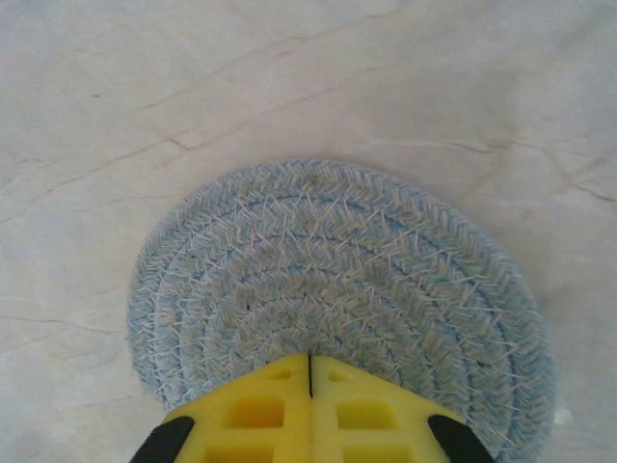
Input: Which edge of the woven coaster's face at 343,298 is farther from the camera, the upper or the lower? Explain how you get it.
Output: Normal (right, down, forward): x=-0.28, y=0.22, z=-0.93
Result: The lower edge.
